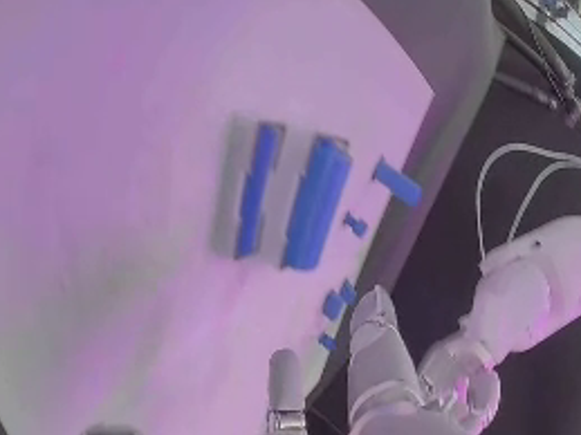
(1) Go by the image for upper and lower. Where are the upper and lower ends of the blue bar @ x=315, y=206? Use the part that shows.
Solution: x=335, y=141 and x=298, y=270
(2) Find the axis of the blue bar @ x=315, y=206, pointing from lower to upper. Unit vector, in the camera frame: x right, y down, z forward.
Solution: [0.25, -0.88, -0.40]
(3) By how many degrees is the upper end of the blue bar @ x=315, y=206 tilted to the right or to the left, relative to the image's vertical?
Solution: 16° right
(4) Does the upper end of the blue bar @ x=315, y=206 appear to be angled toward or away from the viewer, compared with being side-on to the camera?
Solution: Toward
